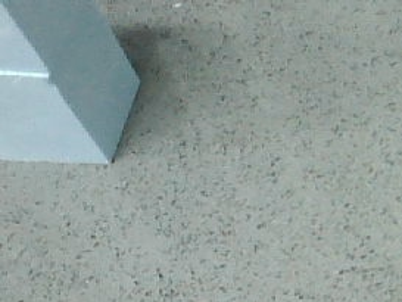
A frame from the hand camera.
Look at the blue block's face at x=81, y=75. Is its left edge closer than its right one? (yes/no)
yes

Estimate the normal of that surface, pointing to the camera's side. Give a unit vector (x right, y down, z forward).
x=0.92, y=0.00, z=-0.40

